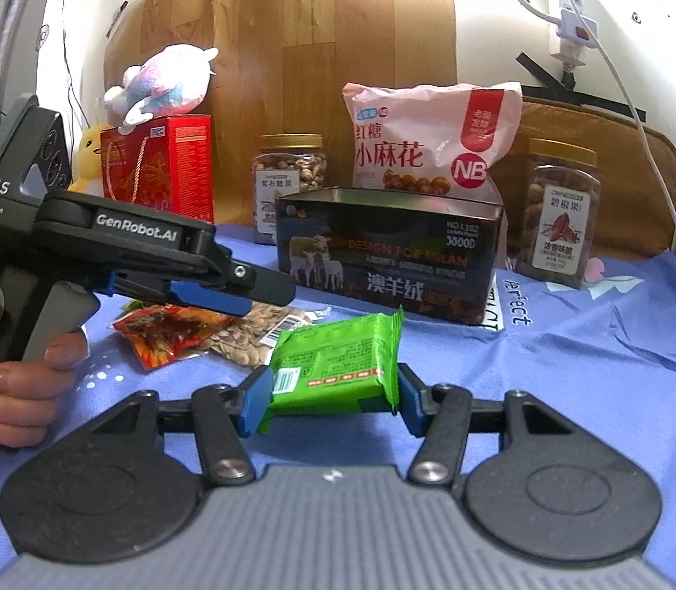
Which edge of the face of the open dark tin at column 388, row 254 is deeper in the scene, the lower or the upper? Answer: the lower edge
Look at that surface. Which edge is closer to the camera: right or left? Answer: the right edge
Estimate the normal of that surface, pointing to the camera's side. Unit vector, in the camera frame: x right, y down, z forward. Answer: [-0.49, 0.35, -0.80]
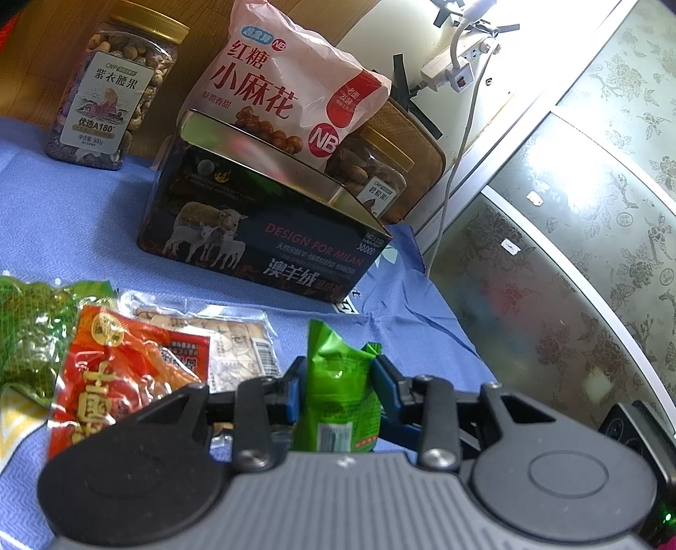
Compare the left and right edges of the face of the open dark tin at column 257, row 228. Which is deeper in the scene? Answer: the right edge
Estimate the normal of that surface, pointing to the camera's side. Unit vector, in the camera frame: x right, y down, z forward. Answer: [0.38, 0.62, -0.69]
